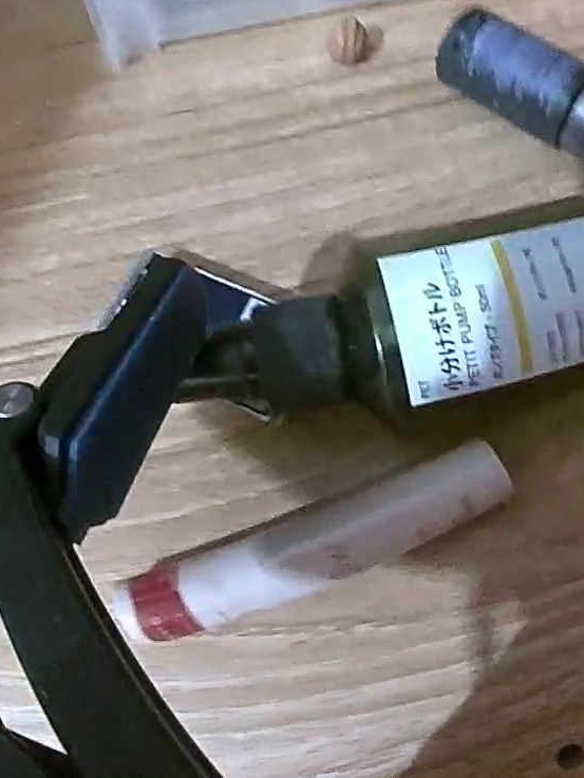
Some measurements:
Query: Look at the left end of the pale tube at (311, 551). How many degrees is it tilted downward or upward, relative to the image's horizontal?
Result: down by 22°
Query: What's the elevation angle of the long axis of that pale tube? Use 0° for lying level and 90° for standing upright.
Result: 2°
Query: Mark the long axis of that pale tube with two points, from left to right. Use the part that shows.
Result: (115, 617) and (498, 459)
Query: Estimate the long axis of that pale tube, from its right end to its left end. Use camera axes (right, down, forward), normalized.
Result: (-0.91, 0.42, 0.04)
